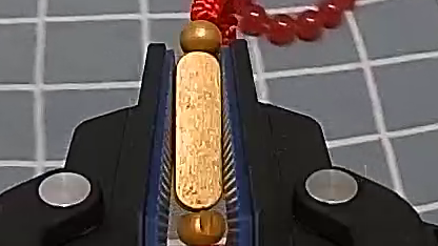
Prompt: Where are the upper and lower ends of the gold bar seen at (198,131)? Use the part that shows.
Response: (197,52) and (198,210)

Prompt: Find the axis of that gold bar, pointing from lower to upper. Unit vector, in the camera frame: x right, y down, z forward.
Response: x=-0.02, y=-0.89, z=0.46

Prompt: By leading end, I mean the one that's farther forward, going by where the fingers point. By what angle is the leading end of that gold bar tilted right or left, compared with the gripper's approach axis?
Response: 0 degrees

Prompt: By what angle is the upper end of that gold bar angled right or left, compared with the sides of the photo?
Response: 0 degrees

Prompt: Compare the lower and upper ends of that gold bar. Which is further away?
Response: The upper end

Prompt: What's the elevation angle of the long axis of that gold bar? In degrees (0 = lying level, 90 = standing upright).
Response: 1 degree

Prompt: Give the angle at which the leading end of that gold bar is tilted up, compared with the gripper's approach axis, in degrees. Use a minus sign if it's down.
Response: 28

